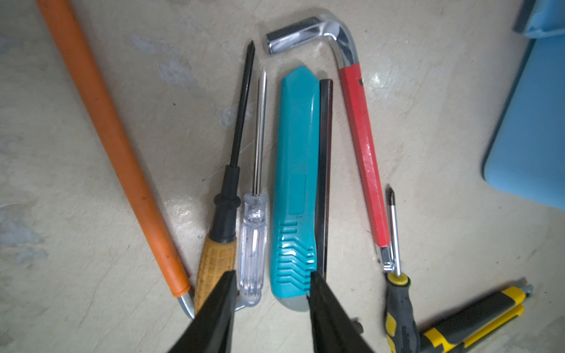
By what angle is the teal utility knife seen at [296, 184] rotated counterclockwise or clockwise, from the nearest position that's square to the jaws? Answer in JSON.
{"direction": "clockwise", "degrees": 2}
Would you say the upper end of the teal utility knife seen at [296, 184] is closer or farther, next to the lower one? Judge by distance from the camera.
Closer
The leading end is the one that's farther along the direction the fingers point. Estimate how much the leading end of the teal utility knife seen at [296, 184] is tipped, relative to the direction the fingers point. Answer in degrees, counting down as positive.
-75
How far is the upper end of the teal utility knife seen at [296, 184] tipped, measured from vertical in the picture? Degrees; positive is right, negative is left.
3
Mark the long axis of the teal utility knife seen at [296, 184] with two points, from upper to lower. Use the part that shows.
[302, 66] and [289, 309]
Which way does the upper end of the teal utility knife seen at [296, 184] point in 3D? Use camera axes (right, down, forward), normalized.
[0.04, -0.97, -0.22]
